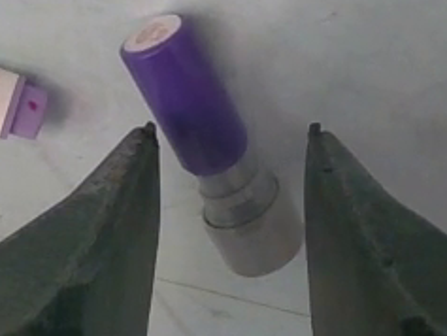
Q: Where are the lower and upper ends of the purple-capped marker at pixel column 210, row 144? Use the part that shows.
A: column 279, row 267 and column 143, row 23
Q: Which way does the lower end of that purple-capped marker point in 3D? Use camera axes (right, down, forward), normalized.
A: x=0.41, y=0.73, z=0.55
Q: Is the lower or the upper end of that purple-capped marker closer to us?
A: upper
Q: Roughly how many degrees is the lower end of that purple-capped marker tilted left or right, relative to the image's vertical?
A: right by 29°
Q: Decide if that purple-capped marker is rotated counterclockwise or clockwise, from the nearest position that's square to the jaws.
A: counterclockwise
